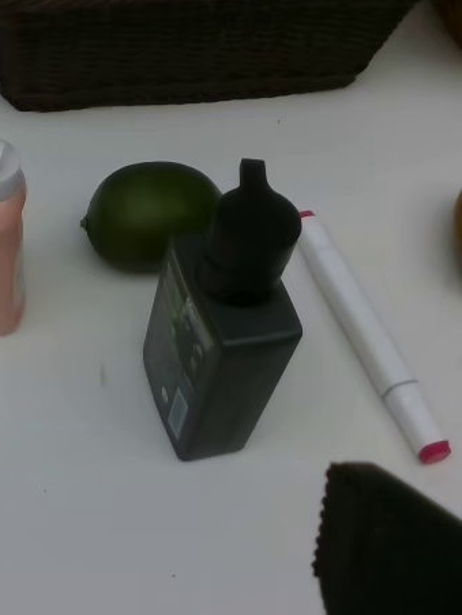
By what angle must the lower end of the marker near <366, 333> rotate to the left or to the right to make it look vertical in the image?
turn it 29° to the left

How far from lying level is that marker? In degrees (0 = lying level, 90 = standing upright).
1°

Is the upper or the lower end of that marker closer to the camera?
the lower end

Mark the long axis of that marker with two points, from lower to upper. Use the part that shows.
<438, 461> and <299, 214>

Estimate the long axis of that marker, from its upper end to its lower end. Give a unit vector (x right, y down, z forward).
[0.35, 0.80, -0.49]

